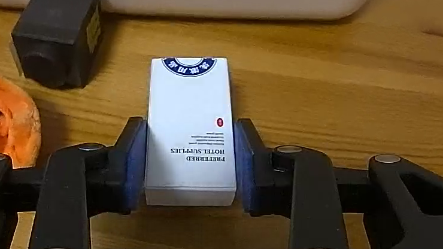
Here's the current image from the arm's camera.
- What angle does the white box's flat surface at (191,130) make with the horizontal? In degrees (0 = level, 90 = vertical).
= 2°
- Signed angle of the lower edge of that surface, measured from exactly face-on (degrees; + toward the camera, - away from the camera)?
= 32
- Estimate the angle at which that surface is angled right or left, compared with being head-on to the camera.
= 3° right
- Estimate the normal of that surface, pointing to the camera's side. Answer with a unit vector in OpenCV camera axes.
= x=0.09, y=-0.54, z=-0.84
